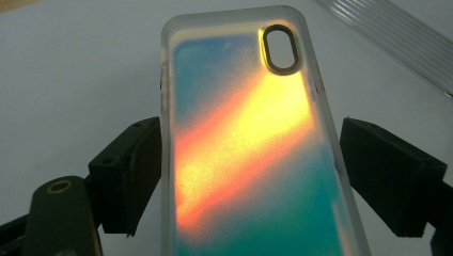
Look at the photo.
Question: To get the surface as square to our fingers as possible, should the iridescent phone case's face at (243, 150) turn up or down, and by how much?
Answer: turn it 37° down

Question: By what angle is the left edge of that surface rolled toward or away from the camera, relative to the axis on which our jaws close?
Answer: 2° away

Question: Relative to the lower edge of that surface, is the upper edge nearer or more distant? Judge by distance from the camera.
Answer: more distant

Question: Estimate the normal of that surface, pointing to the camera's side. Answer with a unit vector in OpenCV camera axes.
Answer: (-0.03, -0.34, -0.94)

